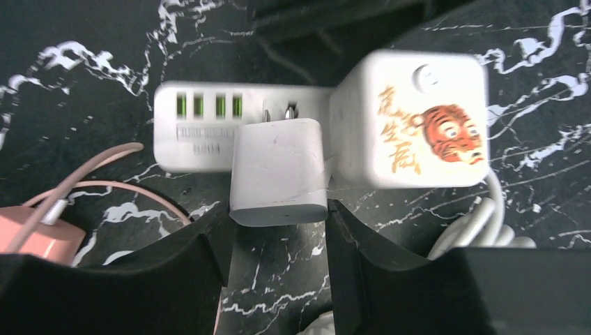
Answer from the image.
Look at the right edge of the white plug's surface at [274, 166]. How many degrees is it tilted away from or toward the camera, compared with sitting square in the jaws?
5 degrees toward the camera

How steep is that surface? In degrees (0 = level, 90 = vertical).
23 degrees

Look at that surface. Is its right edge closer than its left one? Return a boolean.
true

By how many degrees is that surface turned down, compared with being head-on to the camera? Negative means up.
-22

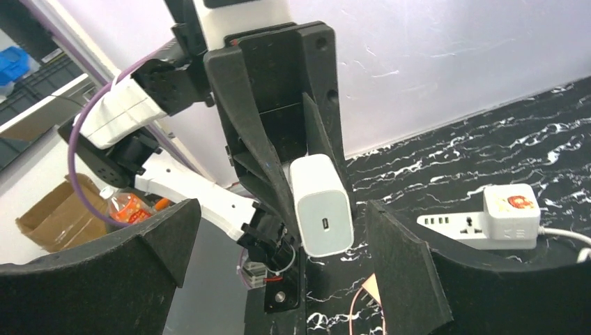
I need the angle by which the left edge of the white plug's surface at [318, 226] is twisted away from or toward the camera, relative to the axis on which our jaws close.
2 degrees toward the camera

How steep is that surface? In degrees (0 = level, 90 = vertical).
78 degrees

